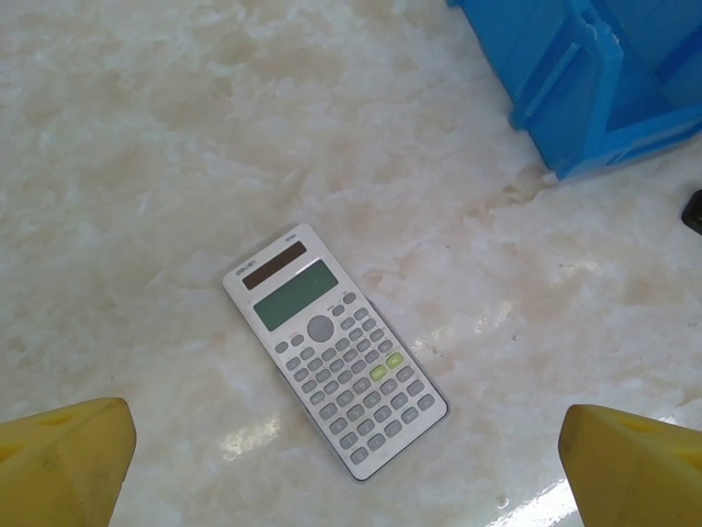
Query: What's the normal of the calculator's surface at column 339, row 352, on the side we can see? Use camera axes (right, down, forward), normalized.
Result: [0.01, -0.28, -0.96]
